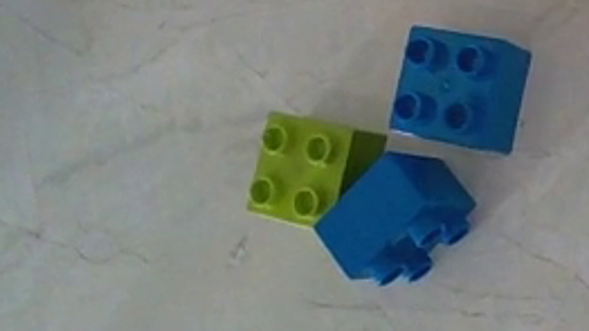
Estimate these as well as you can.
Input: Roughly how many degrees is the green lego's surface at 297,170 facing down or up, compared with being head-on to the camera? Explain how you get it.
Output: Normal (right, down, forward): [-0.56, -0.09, -0.82]
Result: Up by 6°
